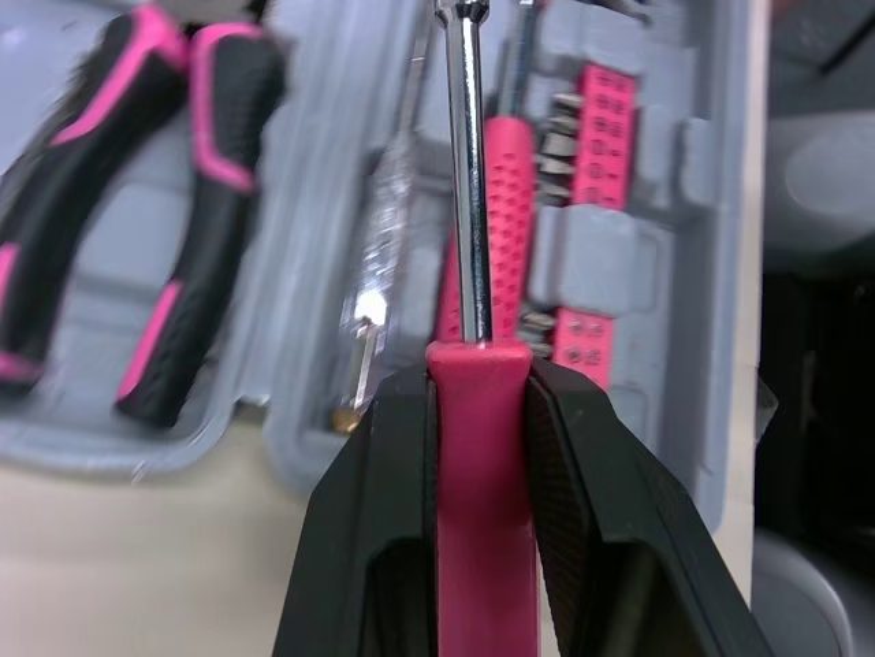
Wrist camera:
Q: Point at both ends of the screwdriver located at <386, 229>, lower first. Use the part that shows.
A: <346, 433> and <430, 0>
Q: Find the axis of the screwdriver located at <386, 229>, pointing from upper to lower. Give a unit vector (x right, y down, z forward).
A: x=-0.17, y=0.97, z=-0.16
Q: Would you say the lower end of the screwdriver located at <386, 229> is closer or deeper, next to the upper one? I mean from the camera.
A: Closer.
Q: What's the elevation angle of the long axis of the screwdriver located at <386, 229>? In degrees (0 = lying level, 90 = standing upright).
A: 0°.
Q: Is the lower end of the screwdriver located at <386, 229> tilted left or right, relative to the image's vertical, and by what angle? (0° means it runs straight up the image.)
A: 11° left.
